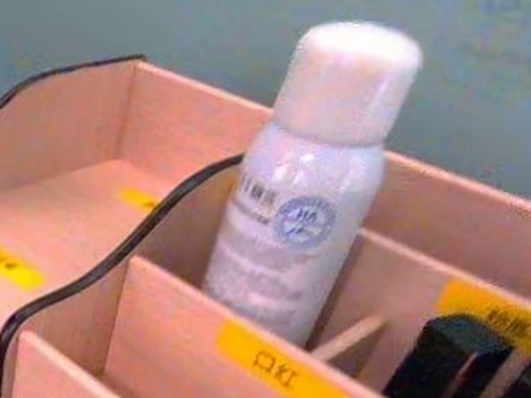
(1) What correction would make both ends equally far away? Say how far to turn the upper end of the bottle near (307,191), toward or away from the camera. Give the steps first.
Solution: Ends: upper (370,23); lower (255,332)
Axis, lower to upper (right, down, forward): (0.26, -0.93, -0.27)
Result: turn it 15° away from the camera
